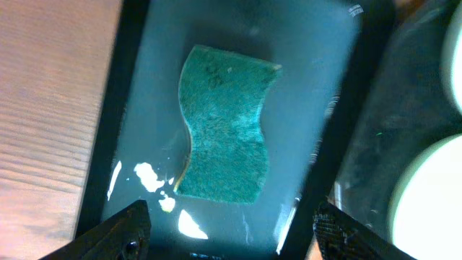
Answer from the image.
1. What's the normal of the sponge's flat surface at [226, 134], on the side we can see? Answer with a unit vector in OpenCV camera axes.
[0.17, 0.22, -0.96]
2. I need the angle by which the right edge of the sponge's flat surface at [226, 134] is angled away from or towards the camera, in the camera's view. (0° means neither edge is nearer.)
9 degrees away from the camera
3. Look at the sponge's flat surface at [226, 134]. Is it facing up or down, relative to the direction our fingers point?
Up
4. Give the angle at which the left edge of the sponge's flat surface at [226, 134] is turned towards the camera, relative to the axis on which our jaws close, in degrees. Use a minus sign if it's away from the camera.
10
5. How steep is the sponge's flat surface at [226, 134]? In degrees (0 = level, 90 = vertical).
1 degree
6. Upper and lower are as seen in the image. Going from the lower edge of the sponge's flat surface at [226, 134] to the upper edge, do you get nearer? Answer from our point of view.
Yep
